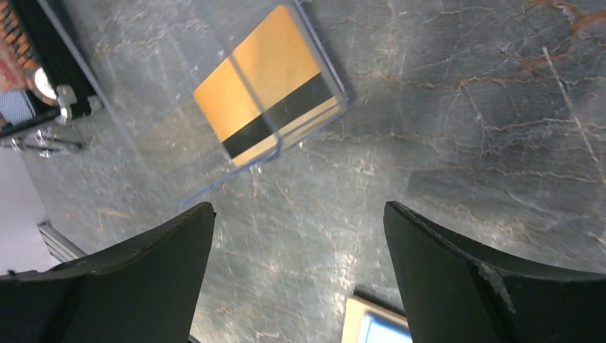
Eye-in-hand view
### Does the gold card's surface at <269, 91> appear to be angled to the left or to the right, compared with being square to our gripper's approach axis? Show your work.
Normal (right, down, forward): x=-0.52, y=0.41, z=-0.75
Fingers: x=0.00, y=-0.77, z=0.64
Result: Left.

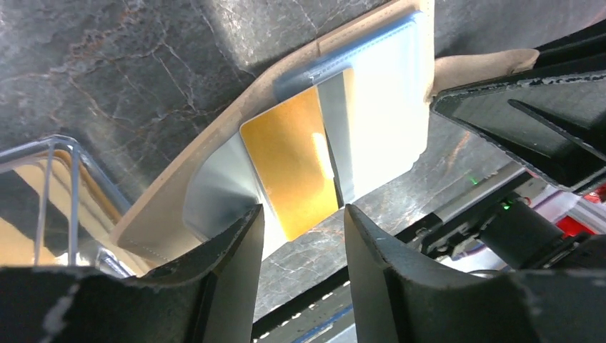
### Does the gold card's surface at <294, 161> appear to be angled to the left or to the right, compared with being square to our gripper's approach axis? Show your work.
Normal (right, down, forward): x=0.44, y=0.54, z=-0.71
Fingers: x=0.01, y=-0.77, z=0.64
Result: Right.

